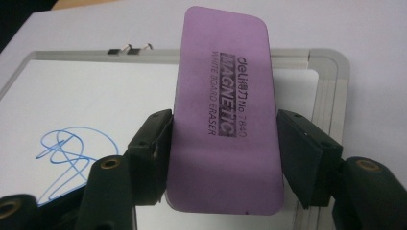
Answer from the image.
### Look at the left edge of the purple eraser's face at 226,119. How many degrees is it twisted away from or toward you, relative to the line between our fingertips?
5 deg toward

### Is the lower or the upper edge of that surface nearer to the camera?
Lower

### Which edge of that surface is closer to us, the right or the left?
Left

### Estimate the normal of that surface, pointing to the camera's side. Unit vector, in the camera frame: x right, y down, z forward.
[0.09, -0.34, -0.94]

